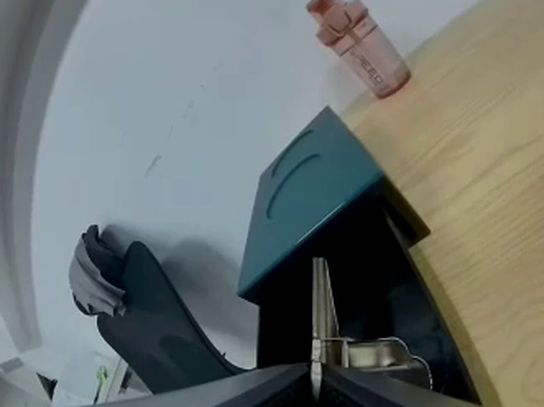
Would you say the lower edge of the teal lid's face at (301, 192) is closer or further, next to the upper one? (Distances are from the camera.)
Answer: Closer
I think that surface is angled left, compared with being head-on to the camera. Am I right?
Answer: Yep
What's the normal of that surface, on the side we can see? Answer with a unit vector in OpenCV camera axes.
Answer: (-0.77, -0.57, -0.29)
